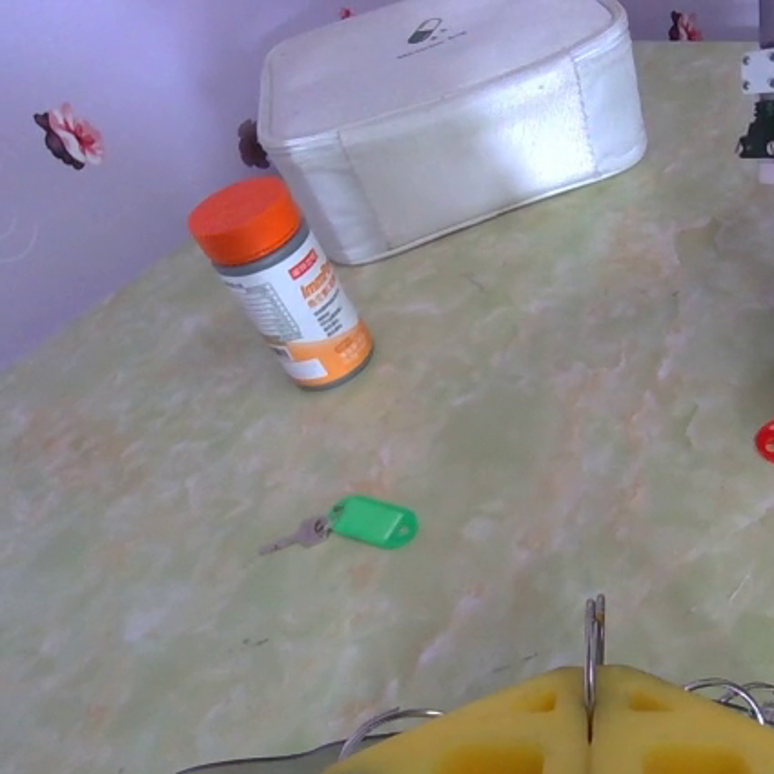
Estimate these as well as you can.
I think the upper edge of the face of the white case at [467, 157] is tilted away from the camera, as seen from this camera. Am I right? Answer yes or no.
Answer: No.
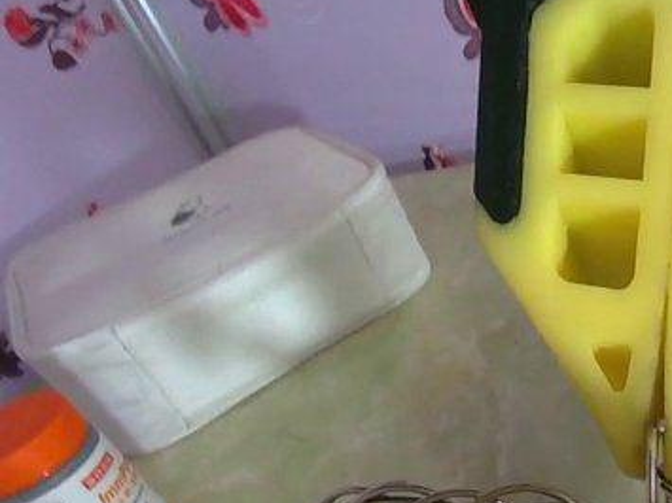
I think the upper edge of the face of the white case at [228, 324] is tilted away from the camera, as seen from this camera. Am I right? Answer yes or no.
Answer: No.
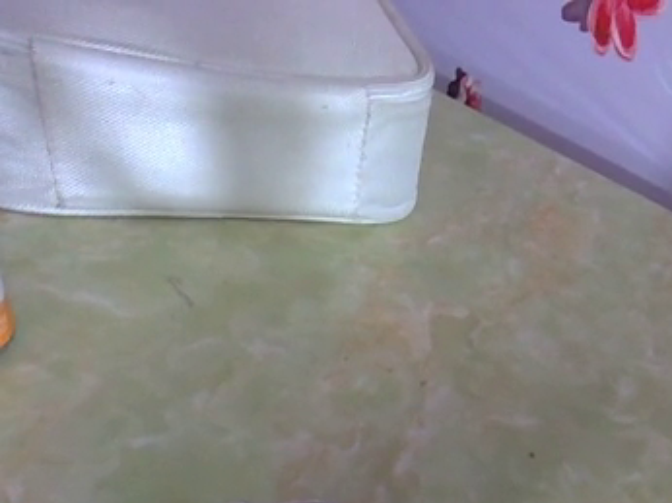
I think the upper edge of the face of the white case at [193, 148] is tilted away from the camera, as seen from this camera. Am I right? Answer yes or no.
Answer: No.
